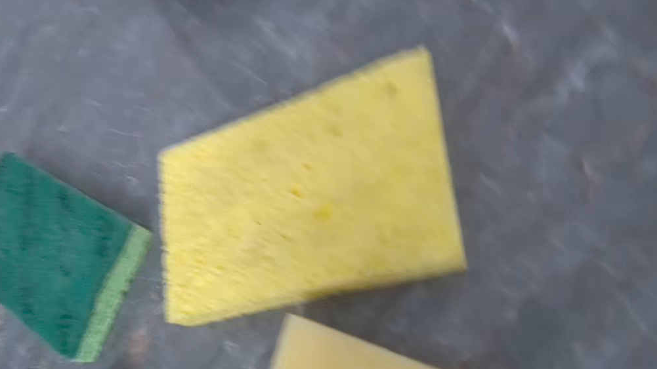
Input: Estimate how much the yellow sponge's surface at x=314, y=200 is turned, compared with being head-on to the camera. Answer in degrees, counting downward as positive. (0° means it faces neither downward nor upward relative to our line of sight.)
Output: -21
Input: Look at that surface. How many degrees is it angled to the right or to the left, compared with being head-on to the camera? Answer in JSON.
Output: {"direction": "left", "degrees": 22}
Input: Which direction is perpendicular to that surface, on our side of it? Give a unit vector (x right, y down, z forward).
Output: (-0.32, -0.36, -0.87)
